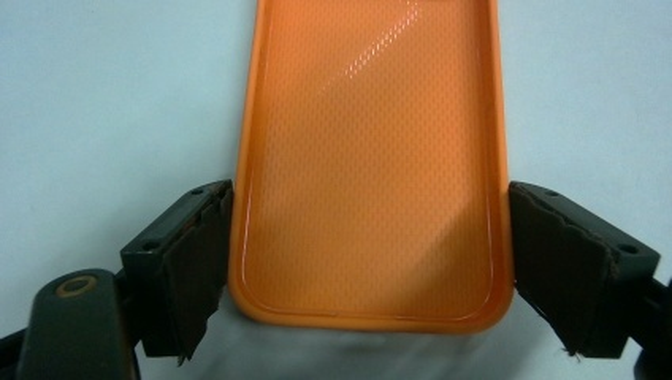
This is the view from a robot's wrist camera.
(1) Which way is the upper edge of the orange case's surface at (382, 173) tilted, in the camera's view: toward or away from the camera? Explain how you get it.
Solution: Normal (right, down, forward): (-0.03, -0.22, -0.98)
Result: Away
